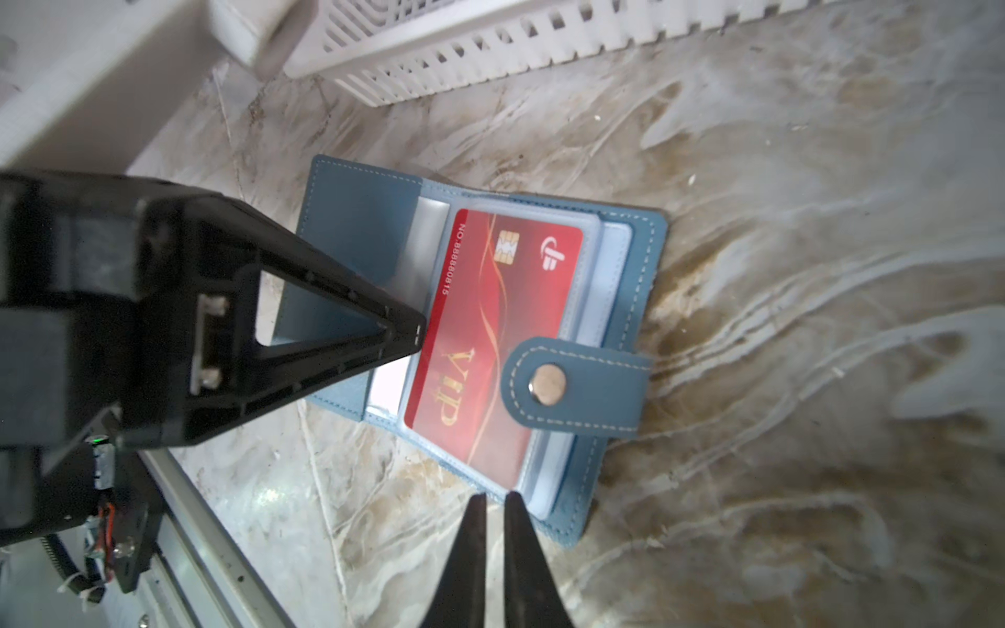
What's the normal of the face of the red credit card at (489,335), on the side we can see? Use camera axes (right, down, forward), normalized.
[-0.45, -0.07, -0.89]

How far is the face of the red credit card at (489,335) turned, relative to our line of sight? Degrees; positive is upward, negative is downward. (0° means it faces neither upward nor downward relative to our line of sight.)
1

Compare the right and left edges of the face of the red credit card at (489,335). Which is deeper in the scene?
left

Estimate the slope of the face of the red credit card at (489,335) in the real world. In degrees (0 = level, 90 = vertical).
2°

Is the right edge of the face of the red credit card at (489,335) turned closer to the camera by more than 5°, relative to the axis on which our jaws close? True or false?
true

